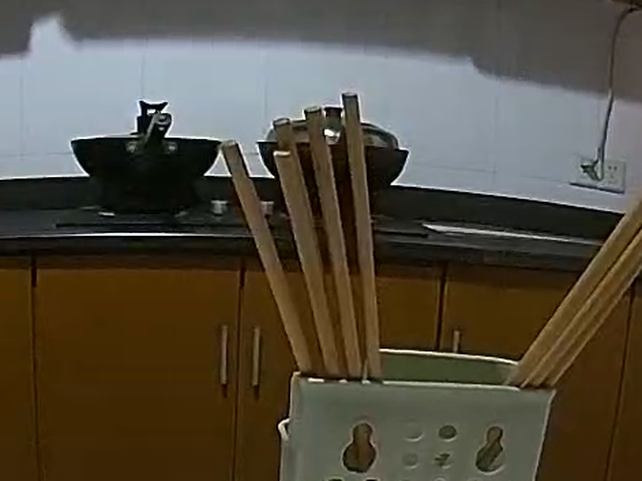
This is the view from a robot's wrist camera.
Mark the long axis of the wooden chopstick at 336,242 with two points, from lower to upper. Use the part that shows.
356,377 and 312,107

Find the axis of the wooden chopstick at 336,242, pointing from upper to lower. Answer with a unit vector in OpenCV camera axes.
(0.14, 0.89, 0.43)

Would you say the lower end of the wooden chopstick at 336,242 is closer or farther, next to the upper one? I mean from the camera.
Farther.

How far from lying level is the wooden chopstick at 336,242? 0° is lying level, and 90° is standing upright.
65°.

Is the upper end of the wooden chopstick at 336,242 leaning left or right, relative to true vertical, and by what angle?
12° left.

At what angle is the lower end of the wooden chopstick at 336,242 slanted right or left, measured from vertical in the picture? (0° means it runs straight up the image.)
9° right.

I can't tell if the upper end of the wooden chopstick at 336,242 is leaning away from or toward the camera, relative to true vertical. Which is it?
Toward.

